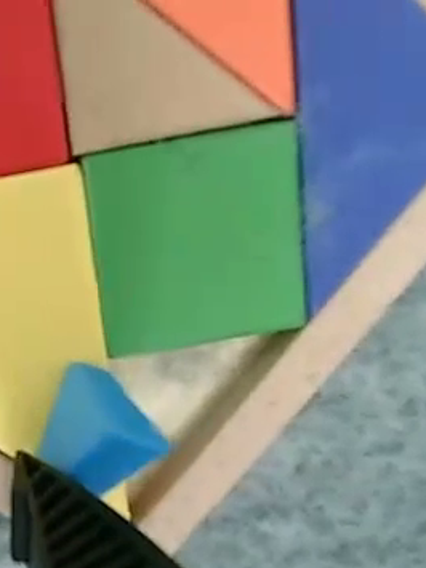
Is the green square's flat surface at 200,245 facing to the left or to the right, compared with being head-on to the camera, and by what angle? 16° right
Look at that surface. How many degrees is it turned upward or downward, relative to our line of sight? 10° down
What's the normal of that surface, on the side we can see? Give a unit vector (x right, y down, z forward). [0.29, 0.21, -0.93]
